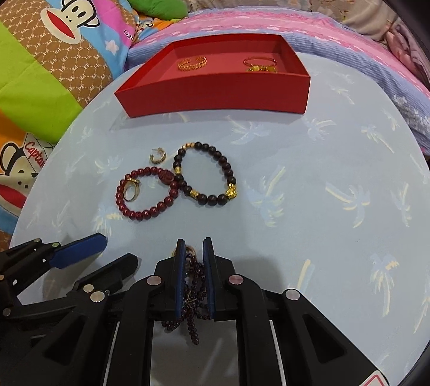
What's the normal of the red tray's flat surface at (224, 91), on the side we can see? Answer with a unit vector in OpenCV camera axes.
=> (-0.19, 0.88, -0.44)
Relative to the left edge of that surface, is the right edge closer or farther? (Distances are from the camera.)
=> closer
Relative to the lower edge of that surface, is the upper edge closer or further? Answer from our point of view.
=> closer
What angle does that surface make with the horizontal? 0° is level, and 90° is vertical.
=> 89°
